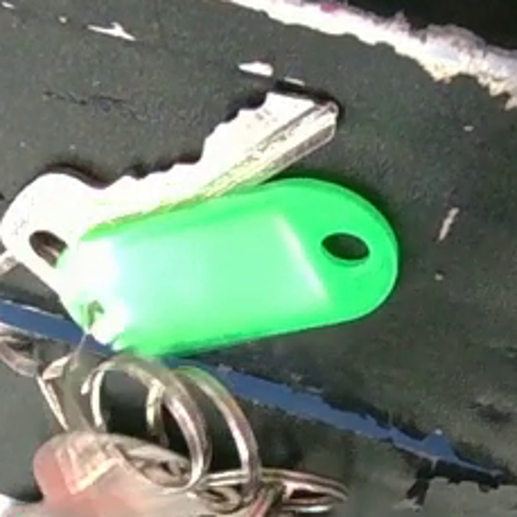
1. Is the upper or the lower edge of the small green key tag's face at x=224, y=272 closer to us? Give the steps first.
Normal (right, down, forward): [-0.26, 0.60, -0.76]
Result: upper
